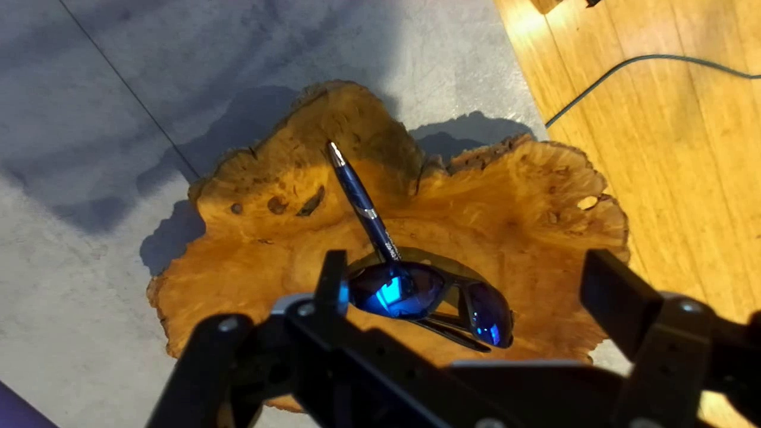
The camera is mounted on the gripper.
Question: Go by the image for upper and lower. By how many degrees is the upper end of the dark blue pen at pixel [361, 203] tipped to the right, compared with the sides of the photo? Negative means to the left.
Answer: -28

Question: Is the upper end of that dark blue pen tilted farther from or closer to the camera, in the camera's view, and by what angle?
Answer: Closer to the camera by 29°.

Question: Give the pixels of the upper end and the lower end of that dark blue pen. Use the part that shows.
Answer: [329, 141] and [393, 263]

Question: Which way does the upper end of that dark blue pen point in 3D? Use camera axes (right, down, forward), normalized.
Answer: x=-0.39, y=-0.77, z=-0.51

